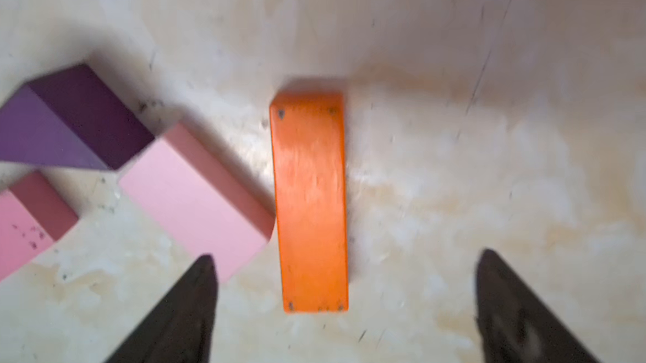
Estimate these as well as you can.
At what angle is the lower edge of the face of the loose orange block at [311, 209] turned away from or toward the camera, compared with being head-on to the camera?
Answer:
away from the camera by 31°
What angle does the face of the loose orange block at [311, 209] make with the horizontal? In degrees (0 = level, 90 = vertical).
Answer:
1°
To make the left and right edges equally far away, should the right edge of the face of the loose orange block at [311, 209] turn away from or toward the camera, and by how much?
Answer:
turn it away from the camera by 2°
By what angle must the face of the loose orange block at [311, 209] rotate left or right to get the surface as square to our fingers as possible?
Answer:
turn it left by 2°
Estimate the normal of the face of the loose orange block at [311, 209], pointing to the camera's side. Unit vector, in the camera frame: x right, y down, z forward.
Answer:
x=0.00, y=0.46, z=-0.89
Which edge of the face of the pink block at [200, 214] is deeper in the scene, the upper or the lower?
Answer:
the lower edge
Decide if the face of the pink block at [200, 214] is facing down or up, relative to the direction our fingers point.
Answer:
up
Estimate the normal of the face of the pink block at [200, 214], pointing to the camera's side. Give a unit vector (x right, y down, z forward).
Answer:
x=0.00, y=0.46, z=-0.89
